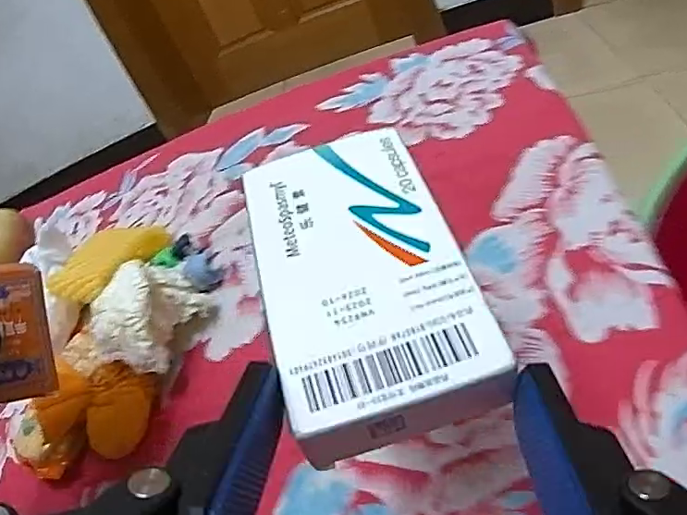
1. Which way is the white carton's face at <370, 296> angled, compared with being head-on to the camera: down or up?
up
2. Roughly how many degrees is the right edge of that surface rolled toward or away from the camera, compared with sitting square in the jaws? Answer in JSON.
{"direction": "toward", "degrees": 8}
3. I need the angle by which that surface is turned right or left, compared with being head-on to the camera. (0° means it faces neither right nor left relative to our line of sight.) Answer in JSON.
{"direction": "left", "degrees": 13}
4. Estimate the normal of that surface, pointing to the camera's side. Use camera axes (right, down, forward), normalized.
x=-0.21, y=-0.63, z=-0.75
